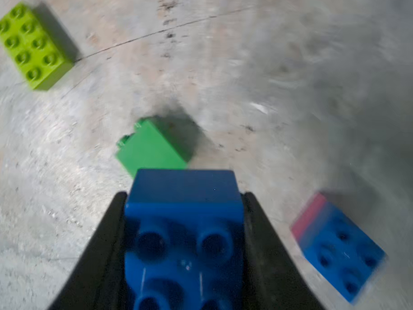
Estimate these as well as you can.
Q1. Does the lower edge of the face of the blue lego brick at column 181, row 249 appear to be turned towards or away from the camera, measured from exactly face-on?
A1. Away

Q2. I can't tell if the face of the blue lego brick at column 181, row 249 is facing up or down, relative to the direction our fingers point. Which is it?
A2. Up

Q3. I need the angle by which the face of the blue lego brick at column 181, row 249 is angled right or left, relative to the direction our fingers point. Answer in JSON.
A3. {"direction": "right", "degrees": 4}

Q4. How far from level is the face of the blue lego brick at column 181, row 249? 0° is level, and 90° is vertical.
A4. 11°

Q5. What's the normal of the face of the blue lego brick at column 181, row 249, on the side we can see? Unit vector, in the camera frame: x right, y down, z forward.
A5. [0.14, 0.22, -0.96]

